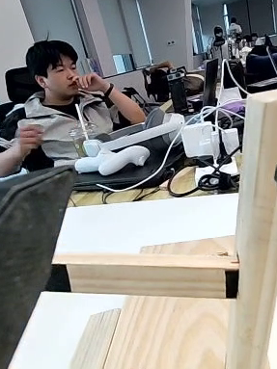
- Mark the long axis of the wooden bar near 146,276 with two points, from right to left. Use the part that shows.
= 238,281 and 51,271
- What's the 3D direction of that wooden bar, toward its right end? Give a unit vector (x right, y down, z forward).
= [0.98, 0.03, -0.19]
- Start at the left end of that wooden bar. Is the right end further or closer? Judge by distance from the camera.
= closer
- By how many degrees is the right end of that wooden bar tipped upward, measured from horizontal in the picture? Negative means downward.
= -3
